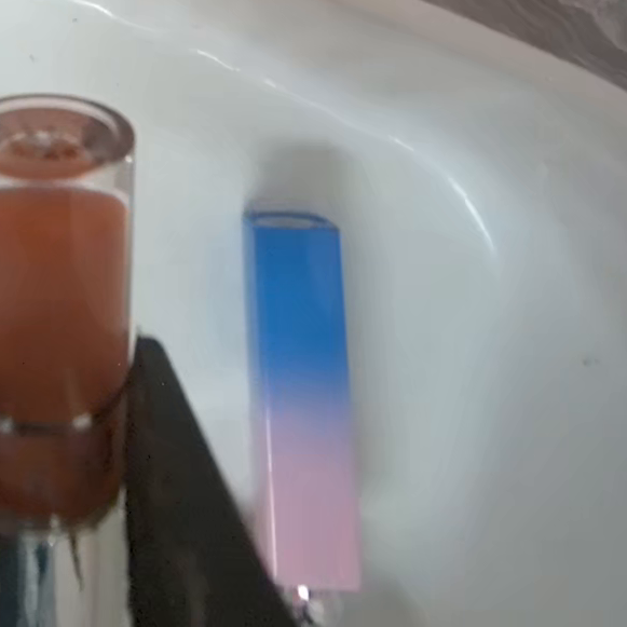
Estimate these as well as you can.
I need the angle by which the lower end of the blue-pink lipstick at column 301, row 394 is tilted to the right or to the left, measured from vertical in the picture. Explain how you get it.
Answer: Ends: lower column 312, row 620; upper column 292, row 211
Result: To the right by 3°.
